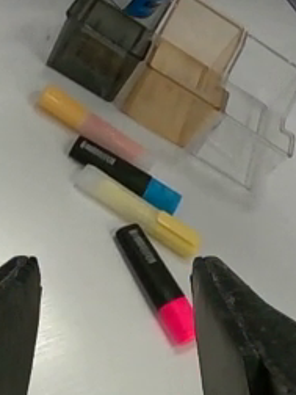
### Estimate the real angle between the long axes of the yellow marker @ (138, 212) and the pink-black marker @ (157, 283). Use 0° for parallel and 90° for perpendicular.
33°

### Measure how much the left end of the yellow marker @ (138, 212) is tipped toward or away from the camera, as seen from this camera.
3° toward

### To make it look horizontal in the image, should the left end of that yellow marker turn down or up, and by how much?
turn it 33° down

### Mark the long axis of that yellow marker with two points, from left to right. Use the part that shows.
(78, 173) and (198, 250)

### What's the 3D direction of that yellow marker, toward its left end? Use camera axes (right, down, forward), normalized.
(-0.84, -0.54, -0.06)

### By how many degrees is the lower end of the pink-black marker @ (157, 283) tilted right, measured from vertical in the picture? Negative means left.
31

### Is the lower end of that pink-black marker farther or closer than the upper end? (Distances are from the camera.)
closer

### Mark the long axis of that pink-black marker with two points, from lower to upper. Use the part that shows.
(192, 341) and (123, 227)

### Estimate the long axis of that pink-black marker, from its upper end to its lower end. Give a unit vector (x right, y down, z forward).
(0.51, 0.80, -0.31)

